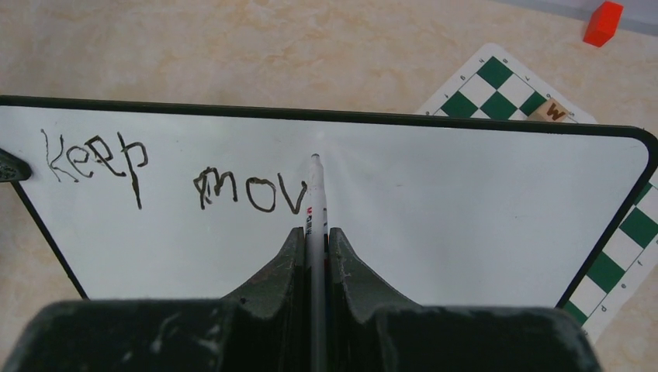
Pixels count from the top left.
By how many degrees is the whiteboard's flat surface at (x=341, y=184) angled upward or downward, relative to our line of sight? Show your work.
Normal (right, down, forward): (-0.06, 0.55, -0.83)
Result: down by 33 degrees

